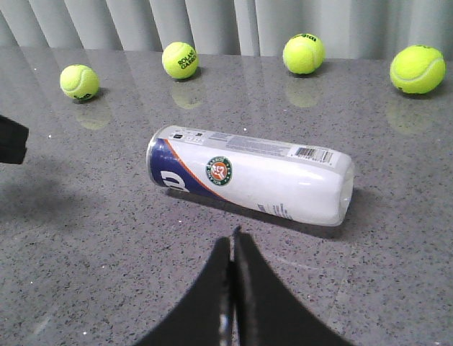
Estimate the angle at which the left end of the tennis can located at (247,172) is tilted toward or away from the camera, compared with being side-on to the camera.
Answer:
25 degrees away.
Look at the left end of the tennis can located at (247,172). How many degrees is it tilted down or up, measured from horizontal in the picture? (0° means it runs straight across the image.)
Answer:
12 degrees up.
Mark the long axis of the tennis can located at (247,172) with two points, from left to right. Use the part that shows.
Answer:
(146,151) and (351,194)
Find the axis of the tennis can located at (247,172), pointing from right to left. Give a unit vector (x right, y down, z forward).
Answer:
(-0.88, -0.19, 0.44)
